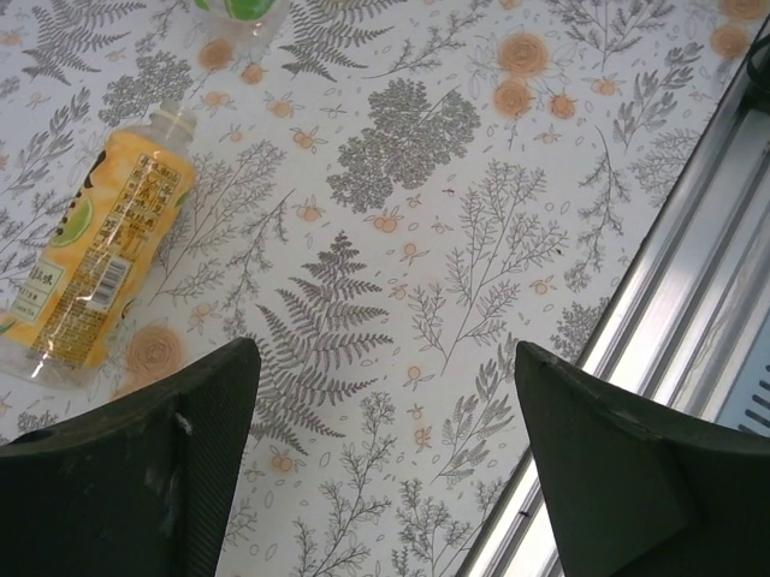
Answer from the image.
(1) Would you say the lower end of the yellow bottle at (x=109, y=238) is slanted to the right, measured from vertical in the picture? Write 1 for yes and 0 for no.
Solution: 0
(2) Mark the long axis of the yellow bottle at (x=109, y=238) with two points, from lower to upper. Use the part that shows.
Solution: (x=31, y=381) and (x=182, y=107)
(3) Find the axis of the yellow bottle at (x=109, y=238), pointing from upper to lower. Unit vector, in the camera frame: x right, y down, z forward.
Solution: (-0.37, 0.91, -0.21)
